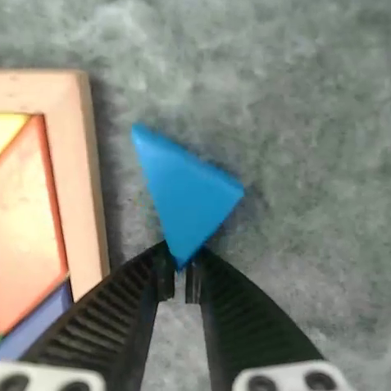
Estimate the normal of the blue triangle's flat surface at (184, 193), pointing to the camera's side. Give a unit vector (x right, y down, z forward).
[-0.09, 0.40, -0.91]
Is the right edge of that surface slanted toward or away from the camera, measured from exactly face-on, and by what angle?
toward by 7°
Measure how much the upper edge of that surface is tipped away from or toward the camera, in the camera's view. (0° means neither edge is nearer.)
toward by 23°
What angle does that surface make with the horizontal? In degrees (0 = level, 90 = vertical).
2°
